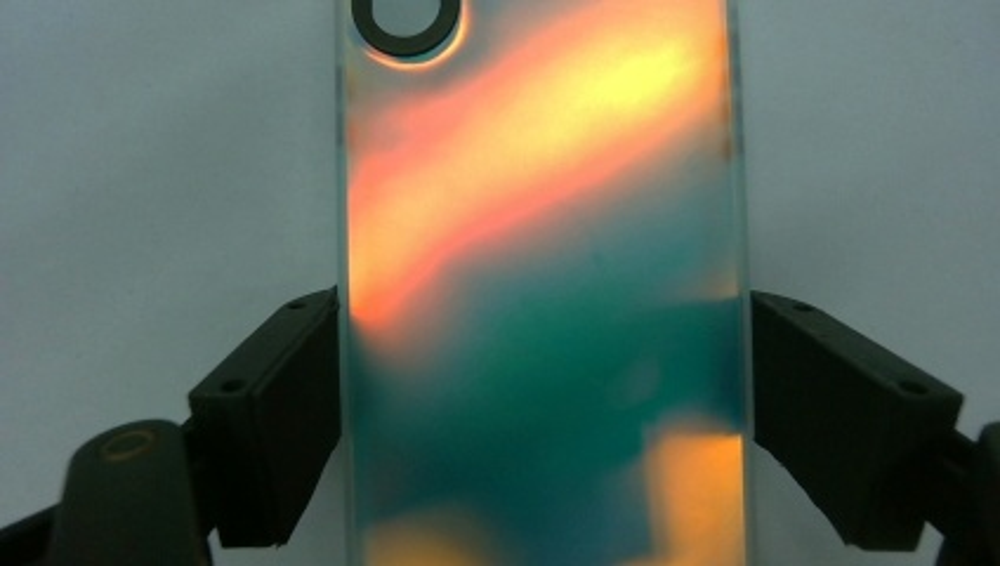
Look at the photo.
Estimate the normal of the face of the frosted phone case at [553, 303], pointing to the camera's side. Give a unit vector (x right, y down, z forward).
[0.03, 0.01, -1.00]

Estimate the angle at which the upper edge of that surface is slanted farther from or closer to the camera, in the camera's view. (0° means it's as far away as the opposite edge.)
Closer to the camera by 3°

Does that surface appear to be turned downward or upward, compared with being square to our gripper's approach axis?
Upward

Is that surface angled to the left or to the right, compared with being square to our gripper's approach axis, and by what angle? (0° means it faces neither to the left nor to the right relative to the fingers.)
To the right by 2°

